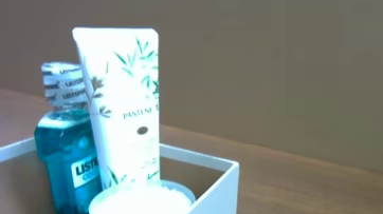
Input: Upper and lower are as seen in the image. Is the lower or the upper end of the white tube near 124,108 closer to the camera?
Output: Upper.
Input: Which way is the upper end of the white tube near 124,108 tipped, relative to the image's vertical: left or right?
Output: Left.
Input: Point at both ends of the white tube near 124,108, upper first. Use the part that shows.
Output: 112,25 and 135,184
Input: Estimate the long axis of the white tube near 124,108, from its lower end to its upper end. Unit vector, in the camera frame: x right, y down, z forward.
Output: (-0.03, -0.97, -0.22)
